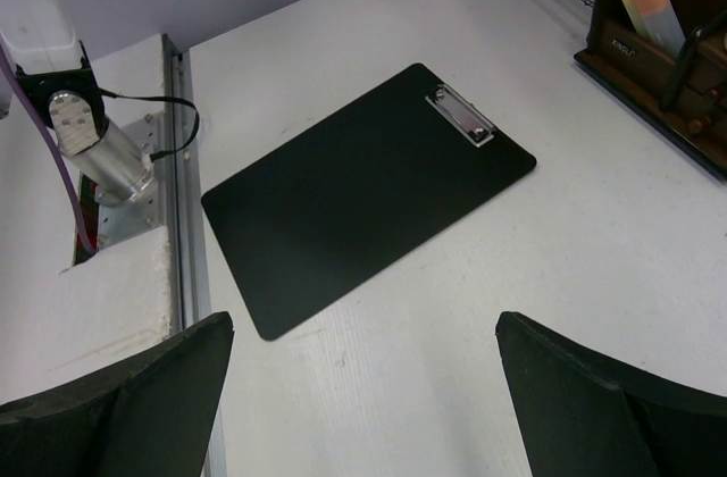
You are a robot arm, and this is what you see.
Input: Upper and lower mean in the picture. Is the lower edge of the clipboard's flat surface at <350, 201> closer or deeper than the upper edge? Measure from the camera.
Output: closer
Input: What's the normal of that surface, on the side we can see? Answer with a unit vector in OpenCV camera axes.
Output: (-0.26, -0.51, -0.82)
